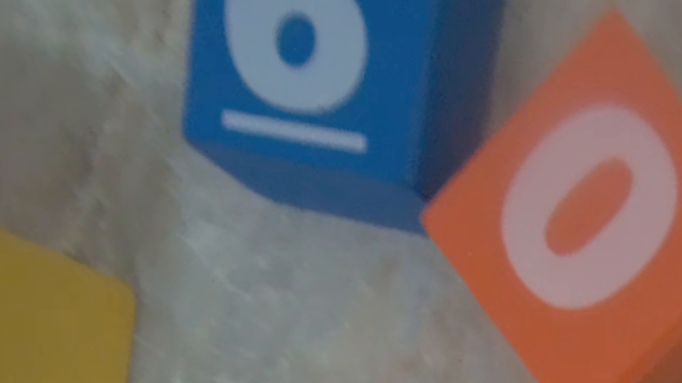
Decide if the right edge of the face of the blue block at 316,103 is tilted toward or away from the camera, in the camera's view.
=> Toward.
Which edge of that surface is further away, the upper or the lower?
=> Upper.
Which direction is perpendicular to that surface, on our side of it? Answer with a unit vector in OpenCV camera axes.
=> [-0.51, -0.29, -0.81]
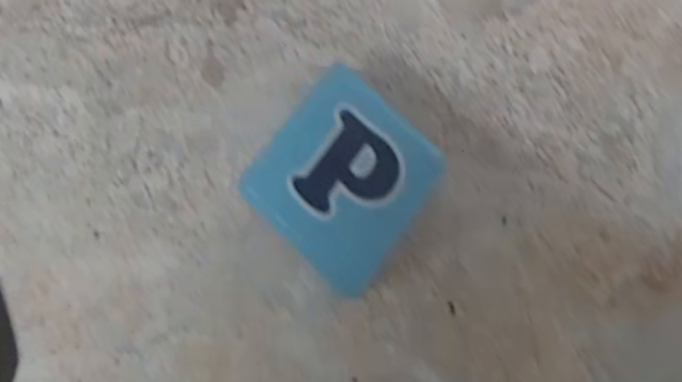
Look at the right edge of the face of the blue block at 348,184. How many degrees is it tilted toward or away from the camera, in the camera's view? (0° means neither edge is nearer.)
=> 2 deg toward.
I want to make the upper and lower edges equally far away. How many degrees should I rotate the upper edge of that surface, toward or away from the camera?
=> Turn it 5 deg toward the camera.
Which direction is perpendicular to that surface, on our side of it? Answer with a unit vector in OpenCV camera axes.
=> [-0.04, -0.09, -1.00]
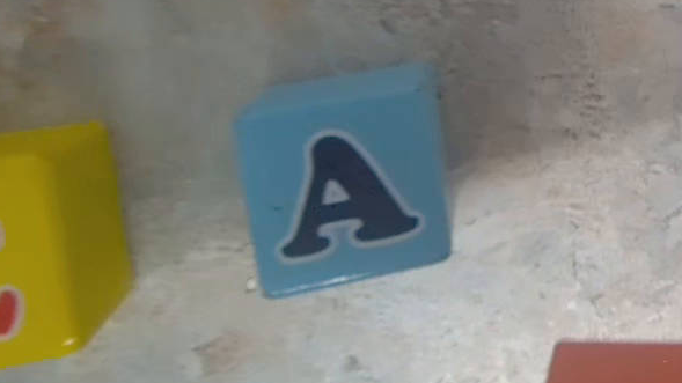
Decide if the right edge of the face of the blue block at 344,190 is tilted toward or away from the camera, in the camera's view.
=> Toward.
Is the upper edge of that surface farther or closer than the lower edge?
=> Closer.
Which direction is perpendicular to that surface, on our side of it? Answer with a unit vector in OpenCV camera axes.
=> [-0.14, 0.29, -0.95]
